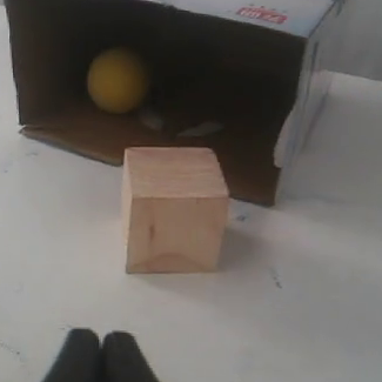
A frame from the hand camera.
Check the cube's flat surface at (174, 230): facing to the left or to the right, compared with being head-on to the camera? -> right
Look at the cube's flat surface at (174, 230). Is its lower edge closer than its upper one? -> no
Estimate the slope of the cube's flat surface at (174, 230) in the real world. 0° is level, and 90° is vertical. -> 89 deg
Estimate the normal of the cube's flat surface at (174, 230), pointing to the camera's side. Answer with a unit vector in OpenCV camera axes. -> x=0.16, y=0.56, z=-0.81
